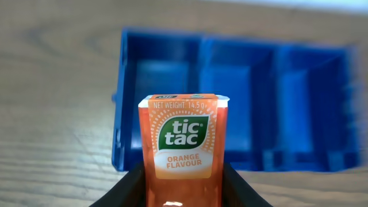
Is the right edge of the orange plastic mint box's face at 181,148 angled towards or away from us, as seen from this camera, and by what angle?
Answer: away by 1°
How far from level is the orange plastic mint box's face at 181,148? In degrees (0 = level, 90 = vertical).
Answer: 13°
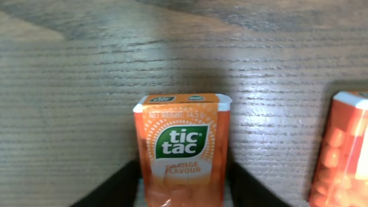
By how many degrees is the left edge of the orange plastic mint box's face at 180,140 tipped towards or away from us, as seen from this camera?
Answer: away by 2°
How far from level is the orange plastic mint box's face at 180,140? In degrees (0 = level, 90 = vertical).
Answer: 3°
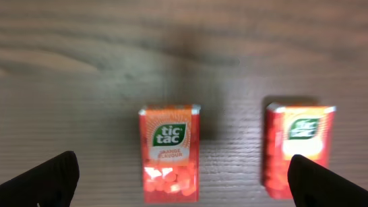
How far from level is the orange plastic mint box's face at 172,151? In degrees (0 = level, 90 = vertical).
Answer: 4°
